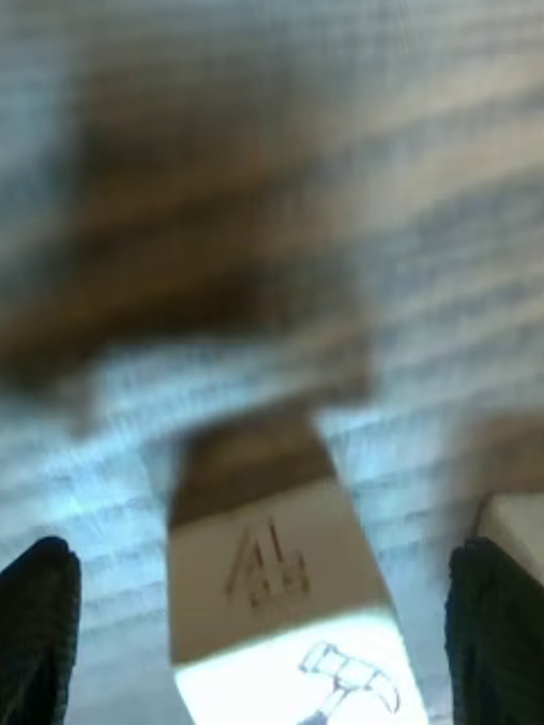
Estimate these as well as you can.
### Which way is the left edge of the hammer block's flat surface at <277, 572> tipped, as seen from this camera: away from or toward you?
away

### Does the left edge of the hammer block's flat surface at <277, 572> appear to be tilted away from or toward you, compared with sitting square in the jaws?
away

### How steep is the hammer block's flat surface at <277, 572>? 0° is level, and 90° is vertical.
90°

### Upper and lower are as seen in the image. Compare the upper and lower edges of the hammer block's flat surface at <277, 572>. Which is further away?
upper

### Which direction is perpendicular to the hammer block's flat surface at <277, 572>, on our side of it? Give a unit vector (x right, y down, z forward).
x=-0.28, y=-0.86, z=-0.43

